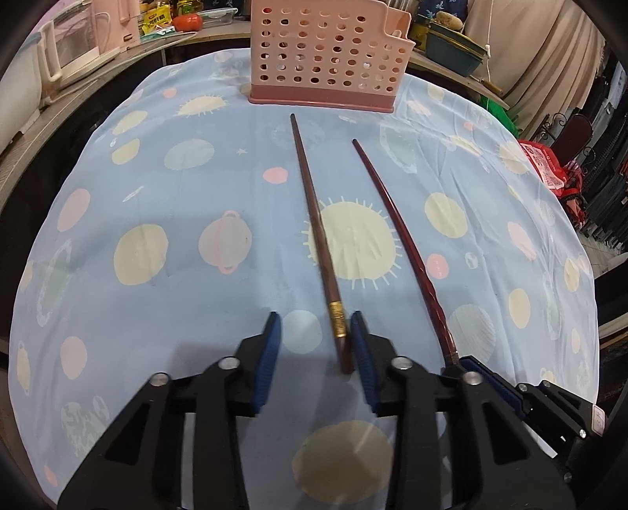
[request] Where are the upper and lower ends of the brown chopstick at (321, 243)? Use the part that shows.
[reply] (291, 114) and (349, 373)
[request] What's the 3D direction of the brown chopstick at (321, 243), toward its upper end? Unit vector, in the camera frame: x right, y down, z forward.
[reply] (-0.17, -0.87, 0.46)
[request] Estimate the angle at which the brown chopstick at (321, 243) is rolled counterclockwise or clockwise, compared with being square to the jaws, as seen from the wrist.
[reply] 14° counterclockwise
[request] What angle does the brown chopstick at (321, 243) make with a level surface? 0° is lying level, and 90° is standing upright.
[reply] 1°
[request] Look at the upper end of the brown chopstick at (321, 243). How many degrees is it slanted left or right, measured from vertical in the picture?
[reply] 12° left
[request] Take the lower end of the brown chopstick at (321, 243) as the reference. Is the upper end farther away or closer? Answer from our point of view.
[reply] farther away
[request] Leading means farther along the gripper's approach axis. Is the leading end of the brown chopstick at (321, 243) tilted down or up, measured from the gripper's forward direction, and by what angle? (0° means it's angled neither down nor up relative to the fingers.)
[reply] 46° up
